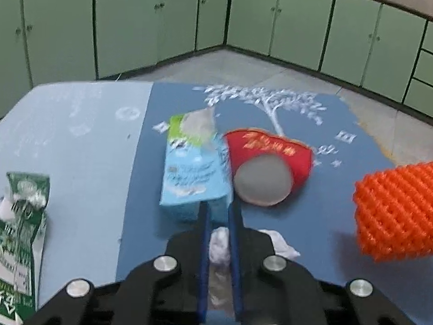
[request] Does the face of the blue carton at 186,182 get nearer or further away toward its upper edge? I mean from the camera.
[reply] further away
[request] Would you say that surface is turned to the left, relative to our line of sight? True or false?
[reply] true
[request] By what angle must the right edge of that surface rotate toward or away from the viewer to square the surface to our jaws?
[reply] turn it 5° away from the viewer
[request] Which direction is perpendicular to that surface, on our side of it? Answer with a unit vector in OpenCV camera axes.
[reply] (-0.08, -0.76, -0.64)
